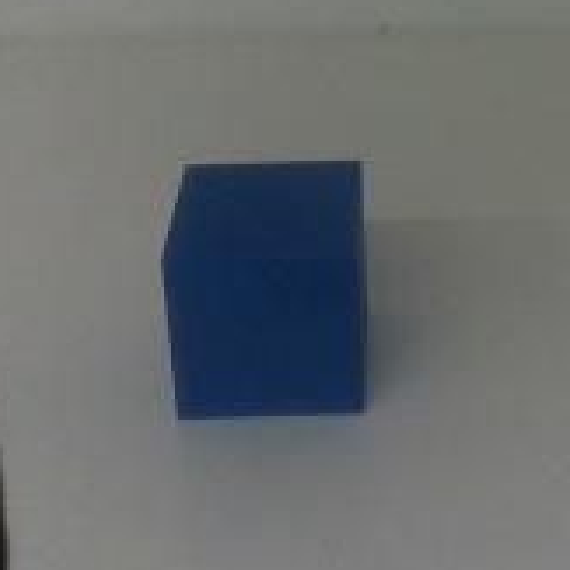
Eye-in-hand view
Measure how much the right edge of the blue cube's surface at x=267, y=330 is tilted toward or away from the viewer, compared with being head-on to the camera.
5° toward
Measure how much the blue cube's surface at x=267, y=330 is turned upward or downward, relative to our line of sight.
37° down
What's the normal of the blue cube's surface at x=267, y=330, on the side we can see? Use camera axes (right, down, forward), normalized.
(-0.06, 0.58, -0.81)
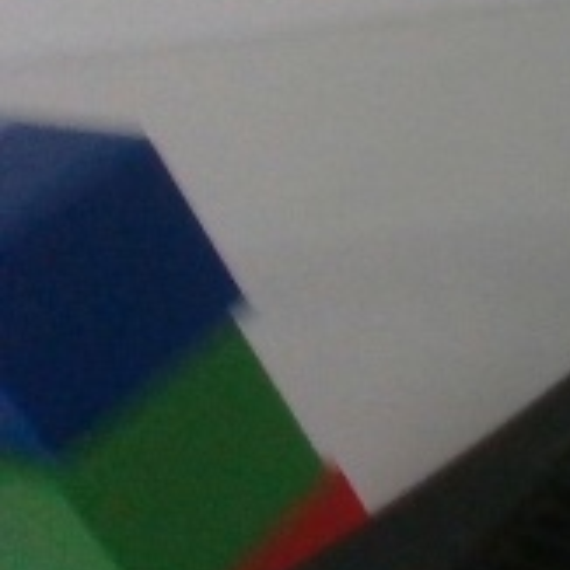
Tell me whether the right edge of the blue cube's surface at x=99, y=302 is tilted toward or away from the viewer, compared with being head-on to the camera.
Away
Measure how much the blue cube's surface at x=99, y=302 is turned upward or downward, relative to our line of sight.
13° down
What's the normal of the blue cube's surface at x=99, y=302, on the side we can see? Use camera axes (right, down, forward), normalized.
(0.64, 0.18, -0.75)
